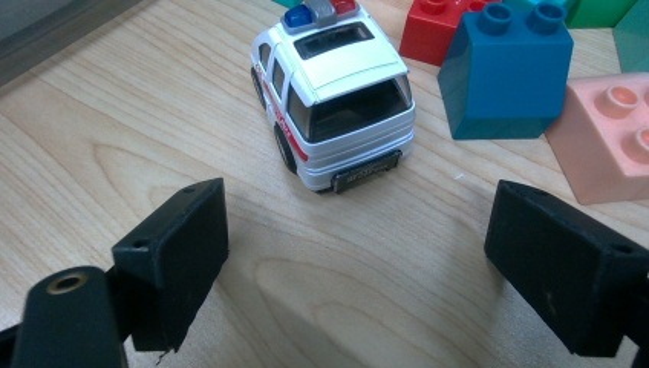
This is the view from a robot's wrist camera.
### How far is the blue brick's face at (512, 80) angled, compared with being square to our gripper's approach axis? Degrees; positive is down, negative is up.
0

